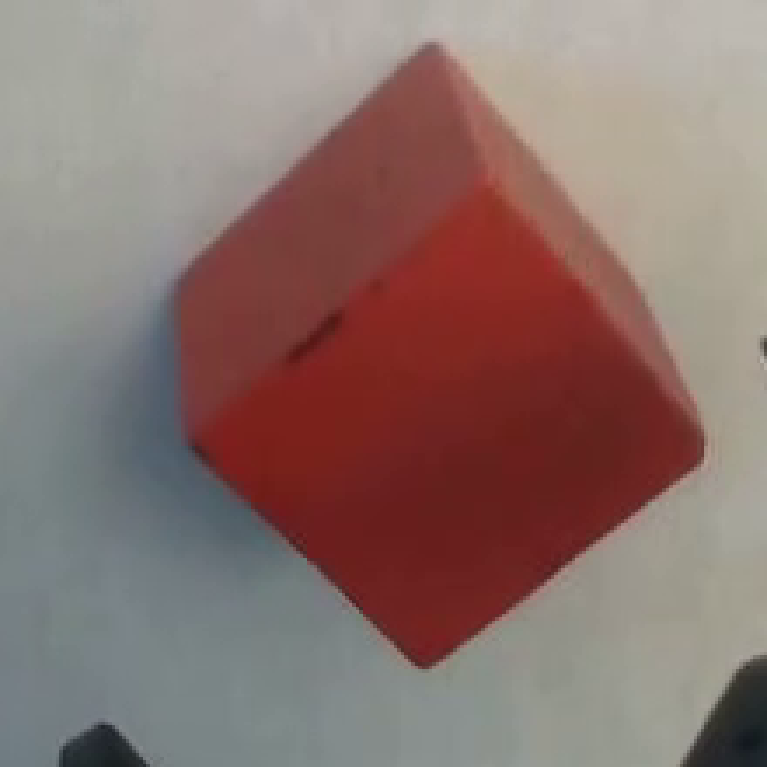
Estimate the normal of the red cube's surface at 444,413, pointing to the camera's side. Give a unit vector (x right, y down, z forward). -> (0.09, 0.46, -0.88)
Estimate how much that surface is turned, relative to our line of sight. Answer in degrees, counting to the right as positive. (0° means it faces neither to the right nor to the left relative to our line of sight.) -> 7
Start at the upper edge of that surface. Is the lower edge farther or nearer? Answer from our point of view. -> farther
